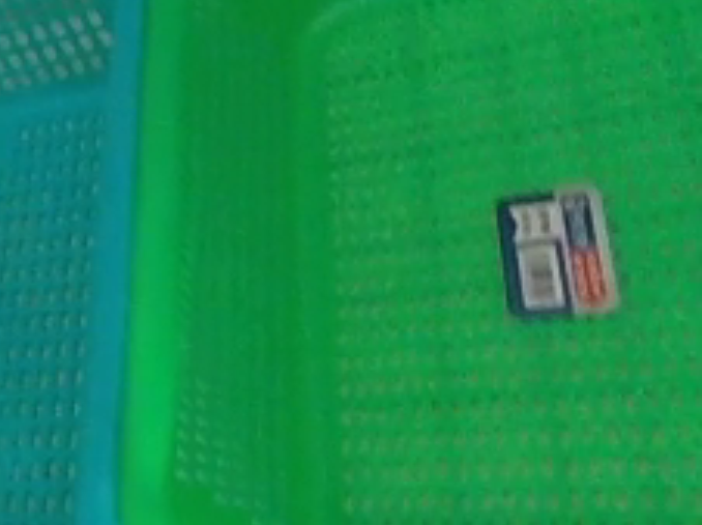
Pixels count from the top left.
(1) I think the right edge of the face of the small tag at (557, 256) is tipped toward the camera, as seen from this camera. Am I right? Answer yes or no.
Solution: yes
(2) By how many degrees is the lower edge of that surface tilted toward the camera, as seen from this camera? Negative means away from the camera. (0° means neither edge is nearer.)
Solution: 30
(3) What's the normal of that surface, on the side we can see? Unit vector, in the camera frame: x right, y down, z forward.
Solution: [-0.29, -0.48, -0.83]
